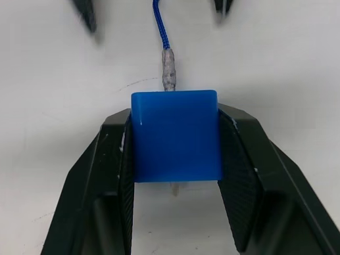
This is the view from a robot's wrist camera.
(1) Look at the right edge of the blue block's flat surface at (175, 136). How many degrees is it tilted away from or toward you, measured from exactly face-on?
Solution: away from me by 6 deg
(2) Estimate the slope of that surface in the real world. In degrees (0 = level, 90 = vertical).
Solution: 3 deg
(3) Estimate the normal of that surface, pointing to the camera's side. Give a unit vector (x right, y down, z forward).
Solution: (0.08, -0.02, -1.00)
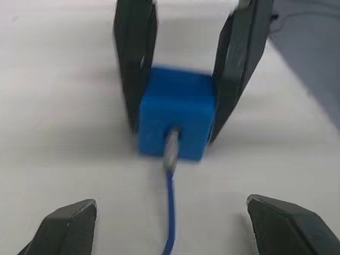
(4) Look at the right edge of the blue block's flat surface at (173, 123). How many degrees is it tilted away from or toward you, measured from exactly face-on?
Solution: toward me by 5 deg
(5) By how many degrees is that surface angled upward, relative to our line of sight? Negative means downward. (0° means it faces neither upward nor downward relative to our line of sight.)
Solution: -31
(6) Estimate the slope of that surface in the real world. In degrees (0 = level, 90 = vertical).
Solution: 83 deg
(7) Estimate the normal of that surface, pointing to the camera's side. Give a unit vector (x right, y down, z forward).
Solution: (-0.09, 0.52, -0.85)
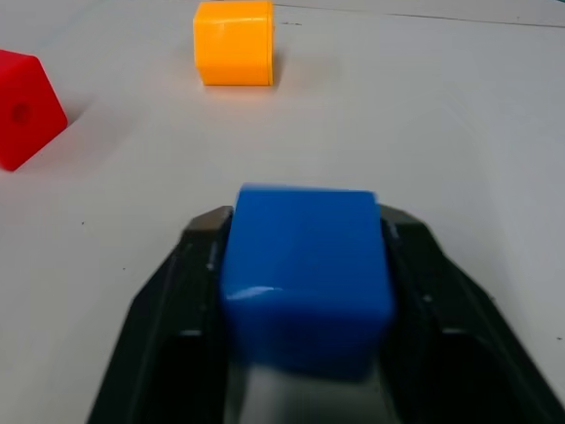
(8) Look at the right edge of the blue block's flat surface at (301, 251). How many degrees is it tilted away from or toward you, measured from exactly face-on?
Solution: away from me by 5 deg
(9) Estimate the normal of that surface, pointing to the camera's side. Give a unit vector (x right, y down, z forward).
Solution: (0.02, -0.68, -0.73)
